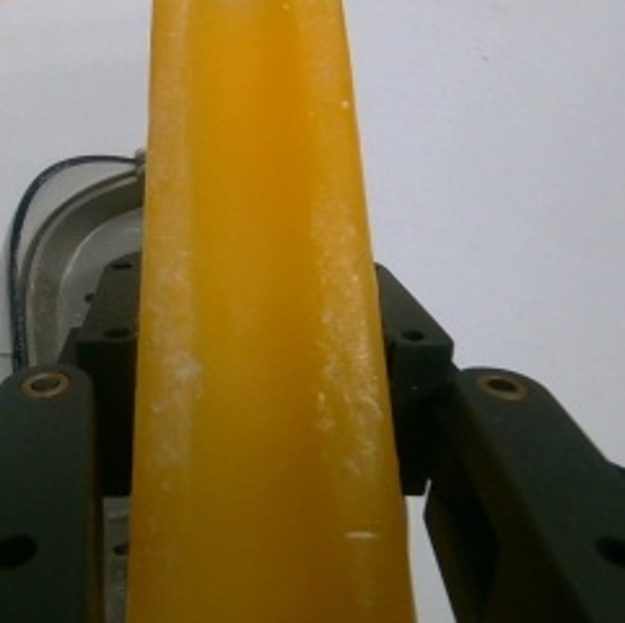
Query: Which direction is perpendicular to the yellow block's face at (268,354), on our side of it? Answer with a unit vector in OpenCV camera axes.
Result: (0.17, -0.30, -0.94)
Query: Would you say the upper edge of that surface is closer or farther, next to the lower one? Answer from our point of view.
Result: Farther
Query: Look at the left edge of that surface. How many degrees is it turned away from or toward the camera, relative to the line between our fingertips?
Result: 0 degrees
